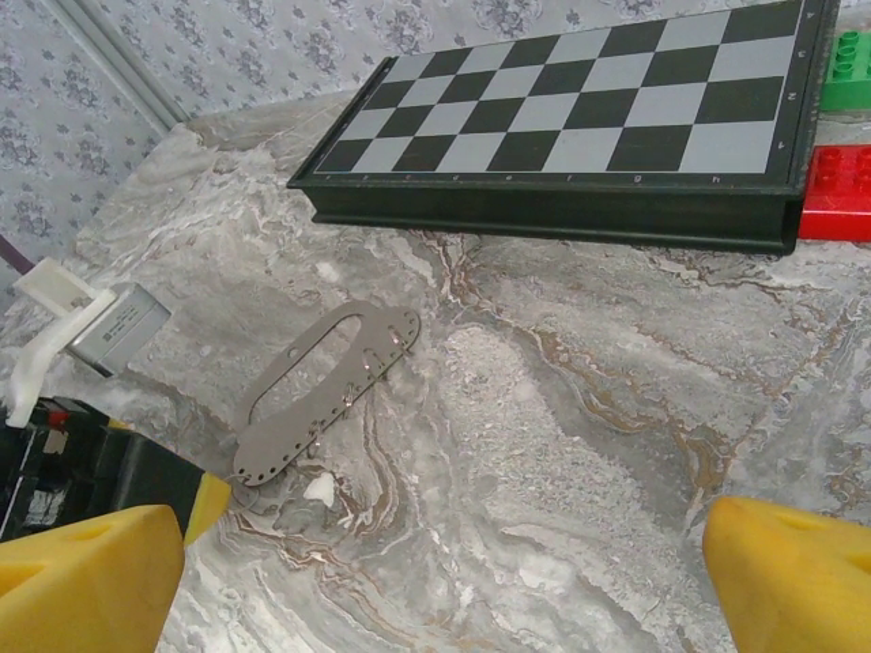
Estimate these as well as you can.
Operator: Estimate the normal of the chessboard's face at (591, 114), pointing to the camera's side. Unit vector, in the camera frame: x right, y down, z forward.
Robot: x=-0.37, y=-0.57, z=-0.73
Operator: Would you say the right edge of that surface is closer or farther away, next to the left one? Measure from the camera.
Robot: Closer
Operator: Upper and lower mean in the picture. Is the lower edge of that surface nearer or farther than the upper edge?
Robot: Nearer
